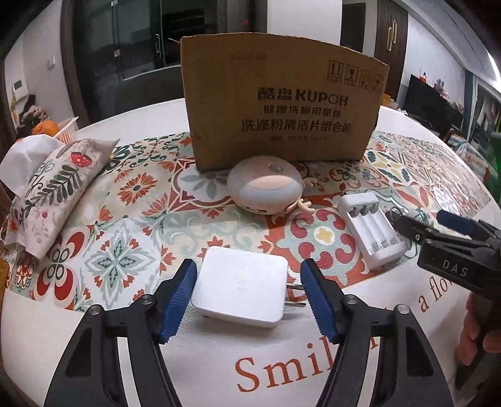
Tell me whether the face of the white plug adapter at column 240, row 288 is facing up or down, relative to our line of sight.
Up

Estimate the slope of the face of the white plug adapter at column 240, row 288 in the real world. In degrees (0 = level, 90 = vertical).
0°

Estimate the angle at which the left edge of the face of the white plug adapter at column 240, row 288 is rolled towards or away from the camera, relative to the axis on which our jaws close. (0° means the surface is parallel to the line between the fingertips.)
Away from the camera by 1°

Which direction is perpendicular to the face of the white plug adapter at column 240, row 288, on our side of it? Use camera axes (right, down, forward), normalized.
[0.01, -0.69, -0.72]

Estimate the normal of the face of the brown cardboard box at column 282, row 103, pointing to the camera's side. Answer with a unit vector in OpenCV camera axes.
[0.19, 0.72, -0.66]

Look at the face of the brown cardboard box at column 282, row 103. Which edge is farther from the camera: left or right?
The right edge

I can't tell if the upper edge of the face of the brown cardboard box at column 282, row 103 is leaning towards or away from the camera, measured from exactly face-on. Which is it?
Towards the camera

